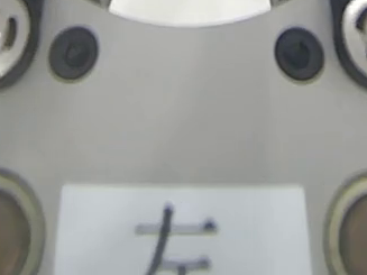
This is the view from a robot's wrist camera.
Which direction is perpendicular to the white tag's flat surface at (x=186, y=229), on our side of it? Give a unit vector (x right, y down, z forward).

(0.01, -0.24, -0.97)

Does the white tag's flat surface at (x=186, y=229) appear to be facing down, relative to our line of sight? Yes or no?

no

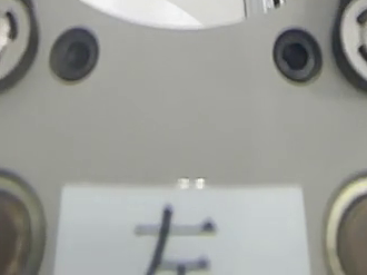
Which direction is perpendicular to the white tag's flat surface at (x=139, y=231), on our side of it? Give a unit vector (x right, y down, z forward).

(0.16, -0.21, -0.97)

